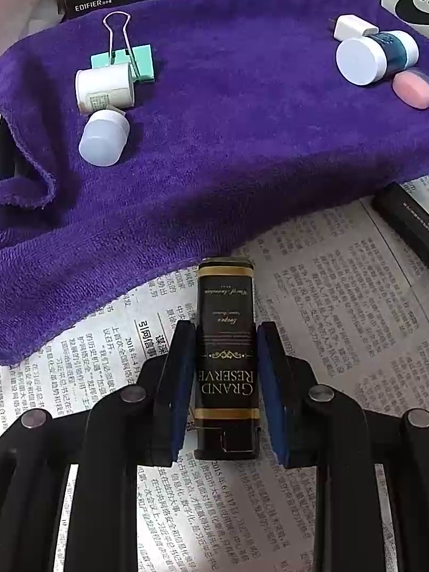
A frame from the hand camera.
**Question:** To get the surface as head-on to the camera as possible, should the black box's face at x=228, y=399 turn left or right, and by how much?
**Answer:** turn it left by 3°

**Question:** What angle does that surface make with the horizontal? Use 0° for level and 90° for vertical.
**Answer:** 3°

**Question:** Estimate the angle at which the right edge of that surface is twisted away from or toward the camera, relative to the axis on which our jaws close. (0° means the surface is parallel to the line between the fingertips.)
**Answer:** away by 1°

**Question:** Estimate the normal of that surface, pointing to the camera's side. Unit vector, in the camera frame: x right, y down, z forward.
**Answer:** (0.00, -0.29, -0.96)

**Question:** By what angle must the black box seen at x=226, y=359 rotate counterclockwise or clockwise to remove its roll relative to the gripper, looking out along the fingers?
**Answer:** turn it clockwise by 1°

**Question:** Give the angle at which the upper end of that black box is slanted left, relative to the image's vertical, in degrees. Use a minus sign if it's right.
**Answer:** 1

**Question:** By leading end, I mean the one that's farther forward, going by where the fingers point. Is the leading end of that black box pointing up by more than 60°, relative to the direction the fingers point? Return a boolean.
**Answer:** false

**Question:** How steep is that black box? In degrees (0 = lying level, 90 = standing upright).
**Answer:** 0°

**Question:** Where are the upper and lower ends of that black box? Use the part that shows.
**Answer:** x=225, y=258 and x=227, y=460

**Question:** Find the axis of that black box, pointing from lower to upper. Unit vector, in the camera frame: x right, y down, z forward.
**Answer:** (0.00, -0.94, 0.33)

